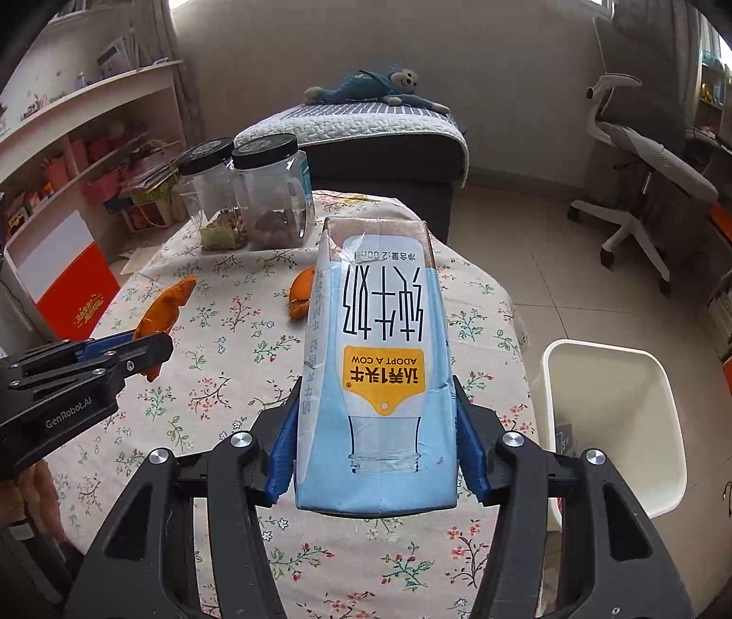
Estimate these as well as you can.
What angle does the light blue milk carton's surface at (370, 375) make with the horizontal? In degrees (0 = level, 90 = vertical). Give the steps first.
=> Normal (right, down, forward): (0.05, -0.50, -0.86)
Up: (-0.04, -0.68, -0.74)
Result: 14°
